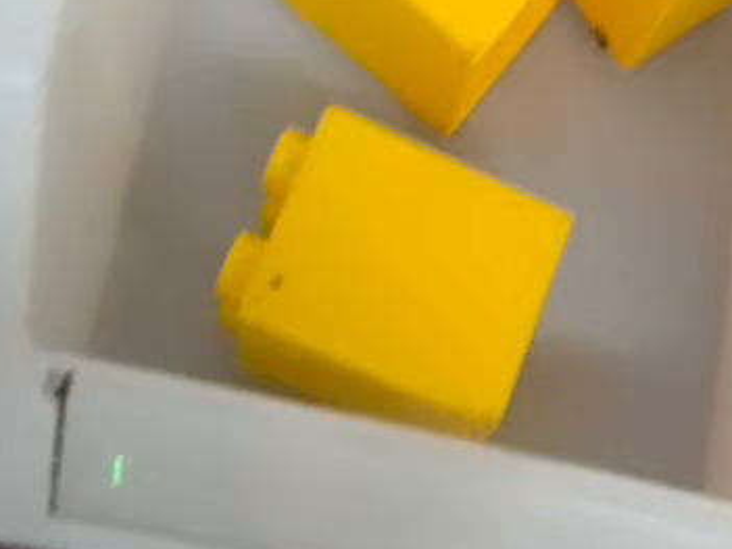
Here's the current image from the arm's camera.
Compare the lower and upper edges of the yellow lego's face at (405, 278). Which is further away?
The upper edge.
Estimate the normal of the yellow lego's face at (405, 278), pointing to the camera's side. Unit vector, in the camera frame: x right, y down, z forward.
x=0.10, y=-0.24, z=-0.97
